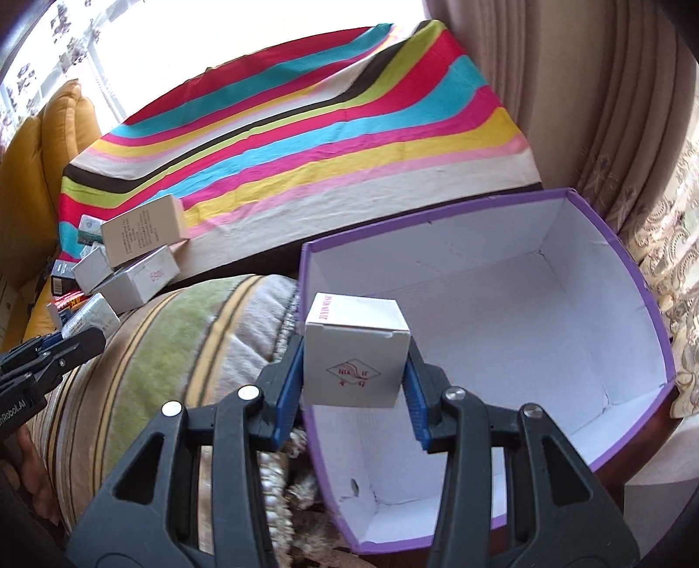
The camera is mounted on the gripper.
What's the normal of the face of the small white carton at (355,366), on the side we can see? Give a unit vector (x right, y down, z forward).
x=-0.08, y=0.25, z=-0.97

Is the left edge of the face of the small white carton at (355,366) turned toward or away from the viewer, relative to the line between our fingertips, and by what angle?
away by 4 degrees

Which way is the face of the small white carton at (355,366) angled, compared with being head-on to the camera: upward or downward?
down

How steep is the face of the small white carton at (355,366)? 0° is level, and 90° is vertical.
47 degrees

